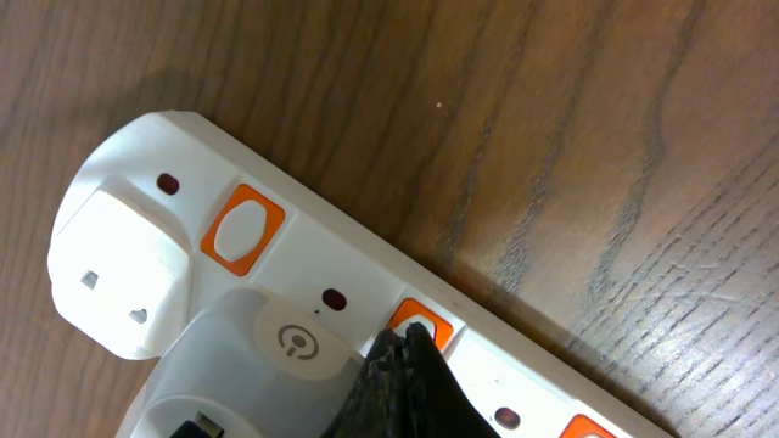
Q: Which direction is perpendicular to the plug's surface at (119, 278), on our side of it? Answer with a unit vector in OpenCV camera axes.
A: x=-0.15, y=0.24, z=-0.96
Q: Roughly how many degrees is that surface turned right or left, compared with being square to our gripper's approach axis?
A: left by 9 deg
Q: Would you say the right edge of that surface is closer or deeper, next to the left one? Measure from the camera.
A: closer
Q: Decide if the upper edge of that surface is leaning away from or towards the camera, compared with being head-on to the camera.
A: towards the camera
